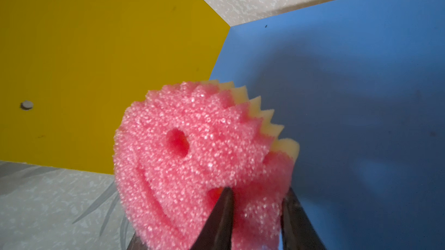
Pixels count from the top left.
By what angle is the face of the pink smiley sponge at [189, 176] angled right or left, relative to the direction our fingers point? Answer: left by 21°
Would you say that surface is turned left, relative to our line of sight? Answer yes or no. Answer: yes
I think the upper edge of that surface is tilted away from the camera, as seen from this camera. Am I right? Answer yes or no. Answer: no
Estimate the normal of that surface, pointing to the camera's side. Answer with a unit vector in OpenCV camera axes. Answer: (-0.47, 0.20, -0.86)
